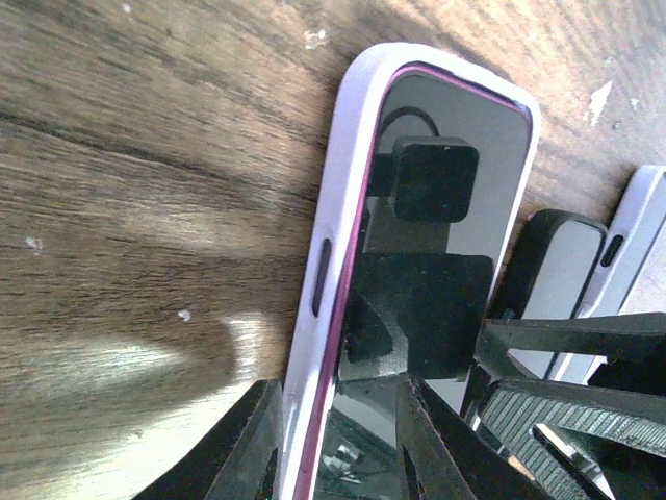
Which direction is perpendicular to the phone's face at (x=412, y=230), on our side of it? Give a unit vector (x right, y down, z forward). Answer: [0.58, 0.29, -0.76]
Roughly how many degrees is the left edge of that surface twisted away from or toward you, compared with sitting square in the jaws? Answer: 36° toward me.
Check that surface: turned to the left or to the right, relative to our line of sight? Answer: To the right.
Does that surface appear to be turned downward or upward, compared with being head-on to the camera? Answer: Downward.
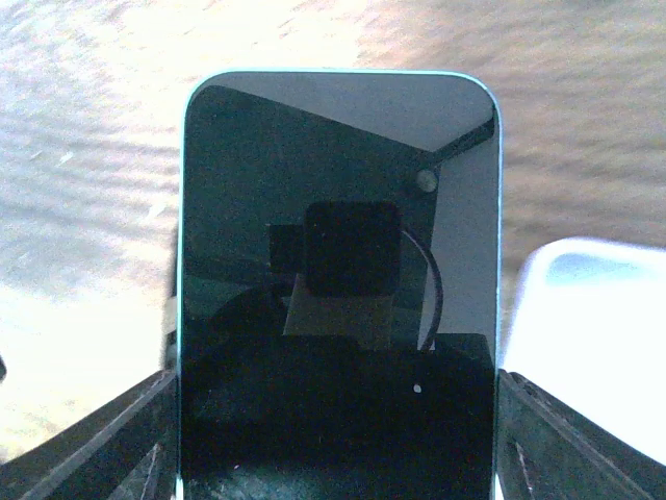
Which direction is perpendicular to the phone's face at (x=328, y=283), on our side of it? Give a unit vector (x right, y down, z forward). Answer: [0.01, 0.00, -1.00]
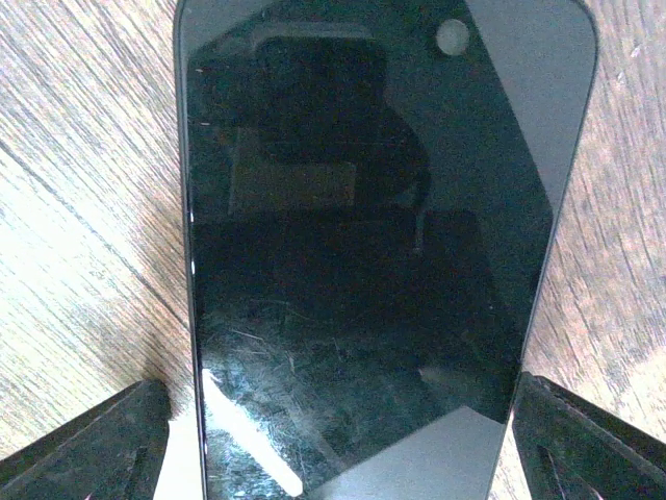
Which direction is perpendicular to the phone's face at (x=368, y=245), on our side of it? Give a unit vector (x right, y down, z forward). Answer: [0.09, 0.32, -0.94]
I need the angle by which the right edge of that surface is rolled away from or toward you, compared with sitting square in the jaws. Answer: 6° away from me.
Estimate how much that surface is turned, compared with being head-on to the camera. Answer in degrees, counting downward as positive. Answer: 18
